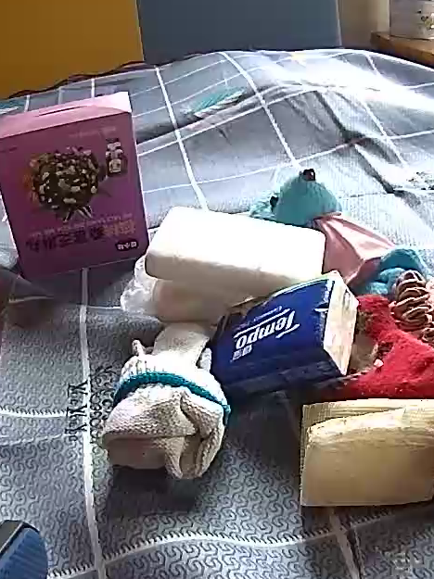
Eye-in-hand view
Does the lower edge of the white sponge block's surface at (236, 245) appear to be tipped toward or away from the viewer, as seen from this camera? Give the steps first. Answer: Normal (right, down, forward): [0.06, -0.76, -0.65]
Result: Toward
